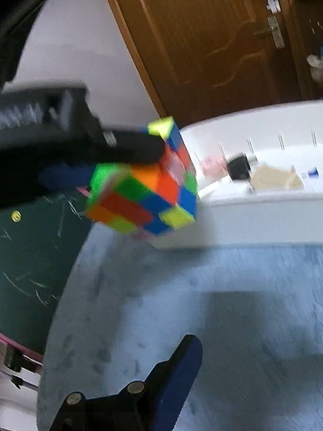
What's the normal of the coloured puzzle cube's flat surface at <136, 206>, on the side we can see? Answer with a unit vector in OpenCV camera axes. (0.00, 0.81, -0.59)
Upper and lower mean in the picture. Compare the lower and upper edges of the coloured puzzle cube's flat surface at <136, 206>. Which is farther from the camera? The lower edge.
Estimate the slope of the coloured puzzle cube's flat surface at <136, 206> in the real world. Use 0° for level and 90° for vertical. 75 degrees.
